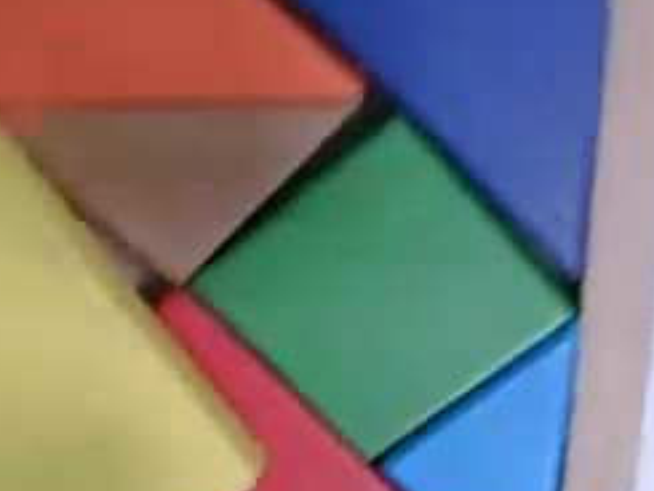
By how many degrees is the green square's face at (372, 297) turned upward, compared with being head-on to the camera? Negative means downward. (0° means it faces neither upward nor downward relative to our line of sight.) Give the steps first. Normal (right, down, forward): (-0.07, 0.33, -0.94)
Result: -22
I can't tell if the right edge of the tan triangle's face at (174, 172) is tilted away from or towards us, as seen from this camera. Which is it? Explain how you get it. Normal (right, down, forward): (-0.08, 0.34, -0.94)
Result: towards us
